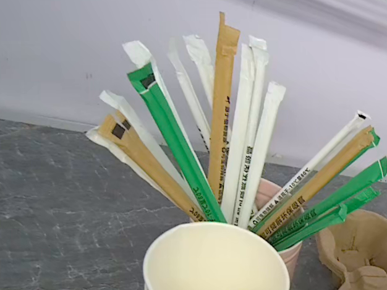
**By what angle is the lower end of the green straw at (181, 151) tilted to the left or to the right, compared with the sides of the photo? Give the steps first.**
Ends: lower (218, 223); upper (136, 65)
Result: To the right by 28°.

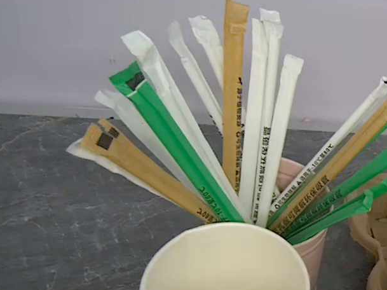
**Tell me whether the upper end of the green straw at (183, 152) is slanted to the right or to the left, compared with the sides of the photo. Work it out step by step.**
Ends: upper (122, 67); lower (234, 225)
Result: To the left.

